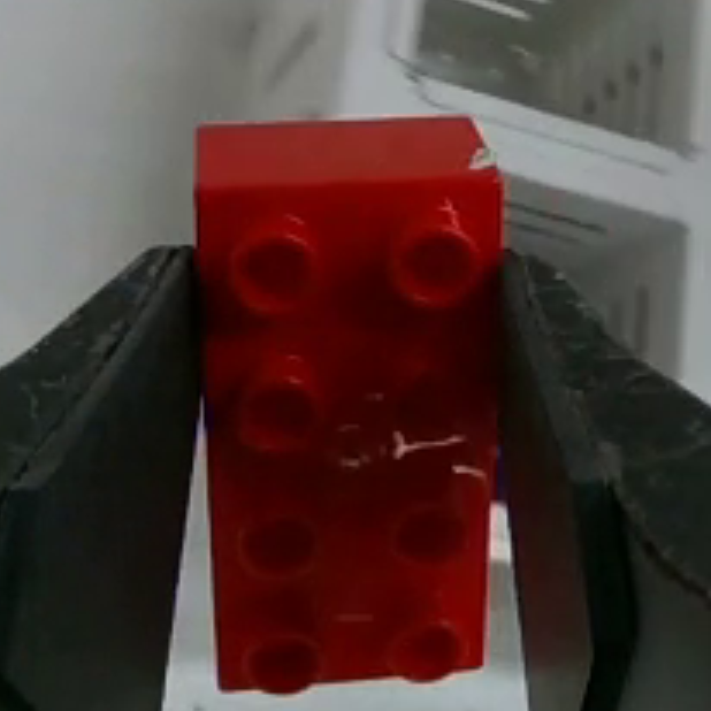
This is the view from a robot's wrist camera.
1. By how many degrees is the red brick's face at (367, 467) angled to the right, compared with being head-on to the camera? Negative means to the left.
1
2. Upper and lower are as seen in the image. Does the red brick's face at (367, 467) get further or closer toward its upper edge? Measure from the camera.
Closer.
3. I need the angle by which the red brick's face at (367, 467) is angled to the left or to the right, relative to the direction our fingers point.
2 degrees right.
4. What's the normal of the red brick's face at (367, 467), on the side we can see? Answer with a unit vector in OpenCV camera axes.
(0.01, 0.45, -0.89)
